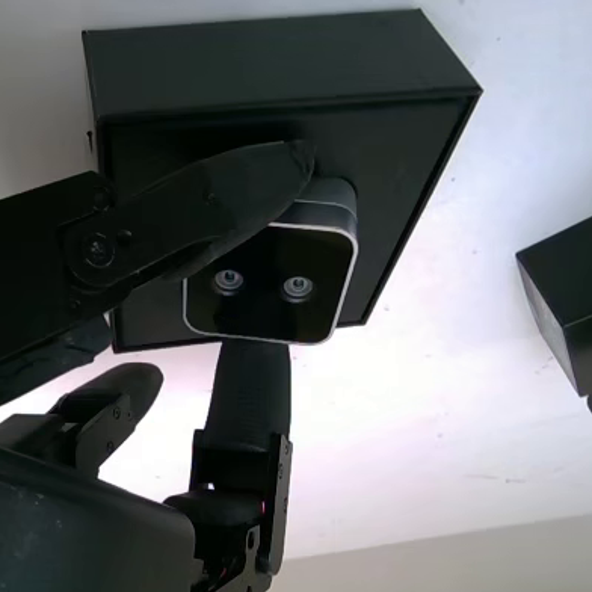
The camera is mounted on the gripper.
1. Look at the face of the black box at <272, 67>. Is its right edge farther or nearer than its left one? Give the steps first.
Normal (right, down, forward): (0.19, -0.63, -0.75)
Result: Farther.
